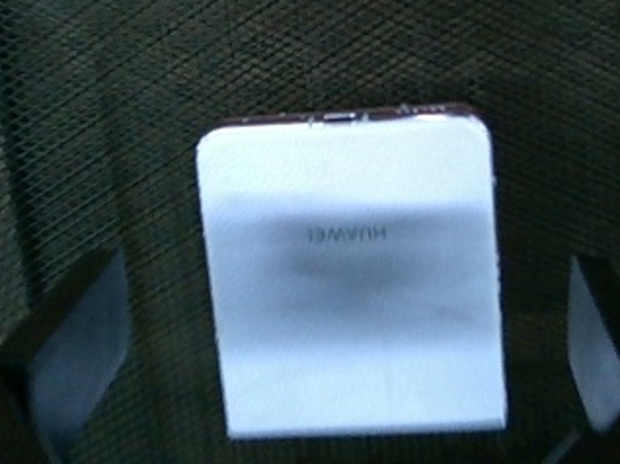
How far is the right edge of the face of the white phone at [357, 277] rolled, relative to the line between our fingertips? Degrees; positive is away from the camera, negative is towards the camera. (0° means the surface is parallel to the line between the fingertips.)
-2
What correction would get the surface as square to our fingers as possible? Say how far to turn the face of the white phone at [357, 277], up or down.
Turn it 1° up
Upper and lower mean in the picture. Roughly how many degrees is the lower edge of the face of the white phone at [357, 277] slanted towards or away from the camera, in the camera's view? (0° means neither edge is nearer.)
28° away
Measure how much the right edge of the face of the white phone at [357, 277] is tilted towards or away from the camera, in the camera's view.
5° towards
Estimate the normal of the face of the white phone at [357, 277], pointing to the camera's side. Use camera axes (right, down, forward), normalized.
(-0.13, 0.42, -0.90)
